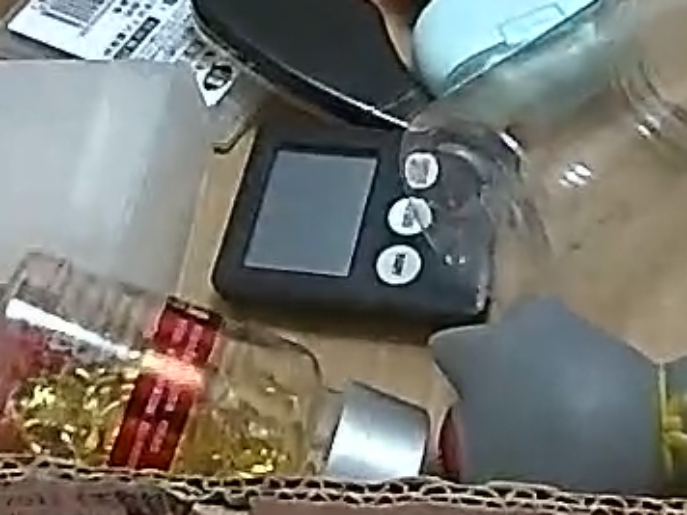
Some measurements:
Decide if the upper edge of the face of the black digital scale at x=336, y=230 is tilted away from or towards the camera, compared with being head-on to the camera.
away
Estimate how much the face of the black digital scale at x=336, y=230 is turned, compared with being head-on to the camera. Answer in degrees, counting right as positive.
-15
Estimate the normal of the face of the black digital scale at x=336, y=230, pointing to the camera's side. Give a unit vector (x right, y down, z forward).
x=-0.22, y=-0.50, z=-0.84
